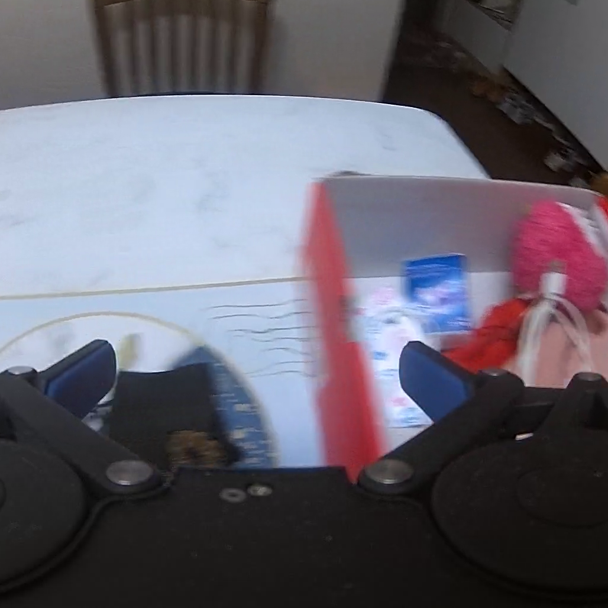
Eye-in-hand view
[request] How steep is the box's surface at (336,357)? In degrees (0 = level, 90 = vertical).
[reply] 89°.
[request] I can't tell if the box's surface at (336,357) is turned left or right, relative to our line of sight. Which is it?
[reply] Left.
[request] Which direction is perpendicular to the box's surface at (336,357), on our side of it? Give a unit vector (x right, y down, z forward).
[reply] (-0.98, 0.04, -0.18)
